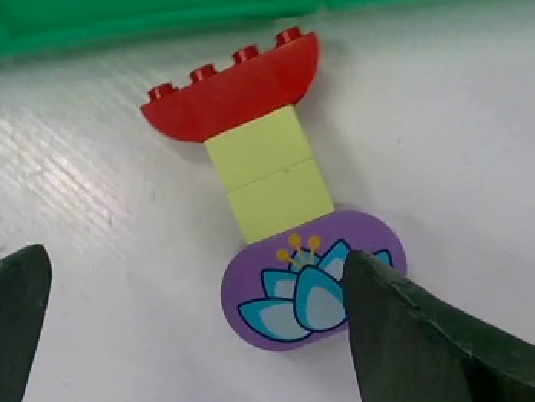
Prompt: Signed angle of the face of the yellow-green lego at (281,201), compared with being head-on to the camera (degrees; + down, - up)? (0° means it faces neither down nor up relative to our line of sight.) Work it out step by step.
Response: Normal (right, down, forward): x=-0.02, y=0.04, z=-1.00
Result: 3

